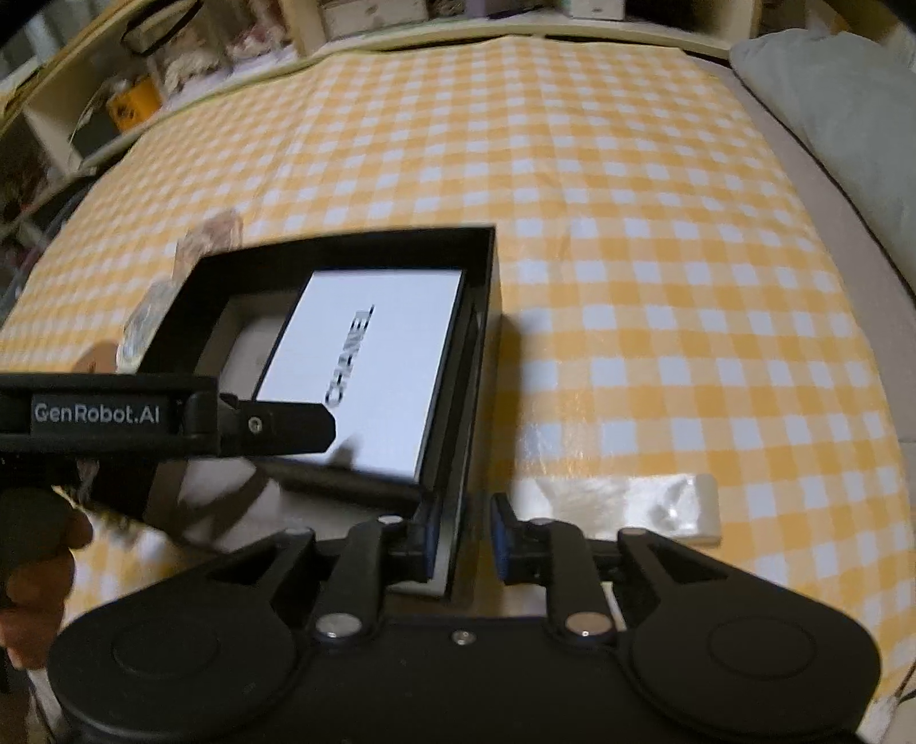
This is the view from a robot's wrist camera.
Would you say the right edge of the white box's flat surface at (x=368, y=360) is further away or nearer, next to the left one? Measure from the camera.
nearer
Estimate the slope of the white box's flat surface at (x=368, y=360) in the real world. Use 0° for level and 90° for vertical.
9°
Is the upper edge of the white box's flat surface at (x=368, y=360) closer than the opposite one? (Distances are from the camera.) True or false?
false
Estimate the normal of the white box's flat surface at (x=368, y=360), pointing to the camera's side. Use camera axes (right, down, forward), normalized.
(-0.13, -0.58, -0.80)
